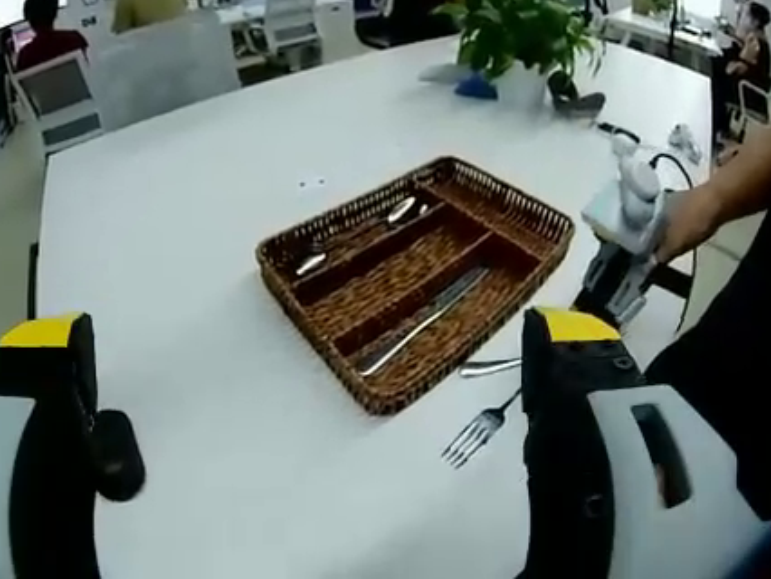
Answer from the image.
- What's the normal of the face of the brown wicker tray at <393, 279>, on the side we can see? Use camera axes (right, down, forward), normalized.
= [0.04, -0.64, -0.77]
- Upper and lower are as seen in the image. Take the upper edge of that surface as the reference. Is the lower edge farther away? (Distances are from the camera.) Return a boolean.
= False
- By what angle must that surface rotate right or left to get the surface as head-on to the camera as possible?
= Turn it 4 deg left
